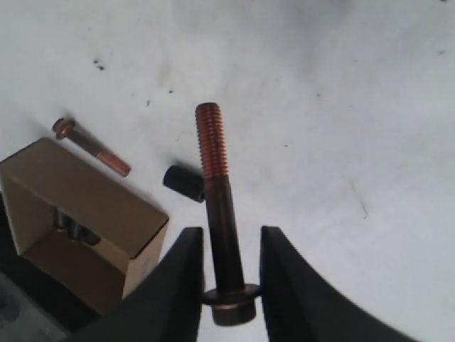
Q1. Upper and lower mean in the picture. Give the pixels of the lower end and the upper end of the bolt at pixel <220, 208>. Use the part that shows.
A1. <235, 325> and <206, 103>

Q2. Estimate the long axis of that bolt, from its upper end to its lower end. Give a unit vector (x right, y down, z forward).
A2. x=0.13, y=0.98, z=-0.18

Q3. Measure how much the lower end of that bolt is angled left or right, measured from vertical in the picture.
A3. Right by 7 deg.

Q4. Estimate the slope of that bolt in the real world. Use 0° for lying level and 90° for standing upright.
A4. 36 deg.

